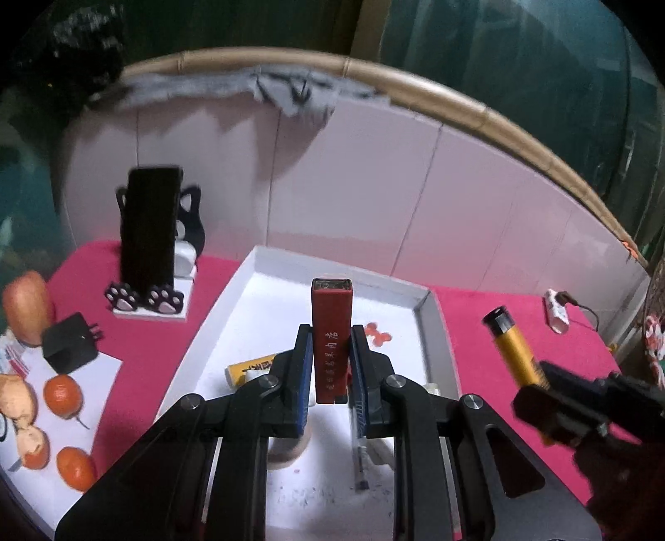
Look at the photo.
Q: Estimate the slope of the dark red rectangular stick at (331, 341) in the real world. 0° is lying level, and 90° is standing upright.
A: 72°
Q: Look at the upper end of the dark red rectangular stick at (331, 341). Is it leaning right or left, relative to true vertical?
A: left
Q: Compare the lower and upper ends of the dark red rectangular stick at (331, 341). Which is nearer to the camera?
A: upper
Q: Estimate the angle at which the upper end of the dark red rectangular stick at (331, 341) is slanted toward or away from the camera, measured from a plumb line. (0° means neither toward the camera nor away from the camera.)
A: 11° away
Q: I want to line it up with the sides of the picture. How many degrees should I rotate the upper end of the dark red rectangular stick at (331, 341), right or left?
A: turn it 1° left
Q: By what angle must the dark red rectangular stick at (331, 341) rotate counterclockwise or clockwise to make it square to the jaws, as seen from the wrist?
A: 0°
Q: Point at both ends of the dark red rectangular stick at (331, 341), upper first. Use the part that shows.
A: (333, 278) and (330, 403)
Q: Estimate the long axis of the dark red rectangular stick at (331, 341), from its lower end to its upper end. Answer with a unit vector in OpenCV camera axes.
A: [0.01, -0.92, -0.39]
